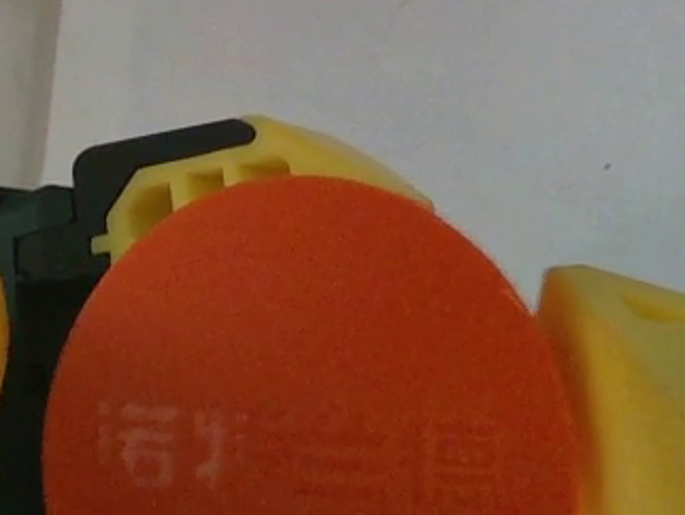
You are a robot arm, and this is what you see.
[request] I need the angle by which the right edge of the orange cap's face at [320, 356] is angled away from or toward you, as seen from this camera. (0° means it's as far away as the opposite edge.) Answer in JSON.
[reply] {"direction": "toward", "degrees": 2}
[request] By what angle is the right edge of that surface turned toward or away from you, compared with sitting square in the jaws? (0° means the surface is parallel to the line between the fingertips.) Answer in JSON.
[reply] {"direction": "toward", "degrees": 5}
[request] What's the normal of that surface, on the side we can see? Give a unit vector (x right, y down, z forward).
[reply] [0.00, -0.07, -1.00]
